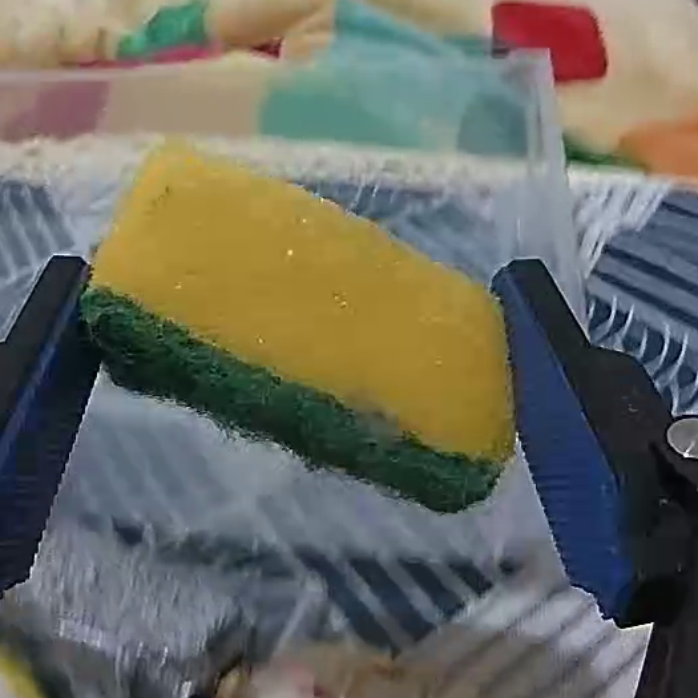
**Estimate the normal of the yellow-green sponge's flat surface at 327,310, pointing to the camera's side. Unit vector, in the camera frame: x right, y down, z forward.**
[0.30, -0.45, -0.84]

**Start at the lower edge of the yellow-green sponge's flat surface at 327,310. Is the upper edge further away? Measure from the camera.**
Yes.

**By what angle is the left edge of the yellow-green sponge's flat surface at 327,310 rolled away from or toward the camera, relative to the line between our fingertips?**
14° toward.

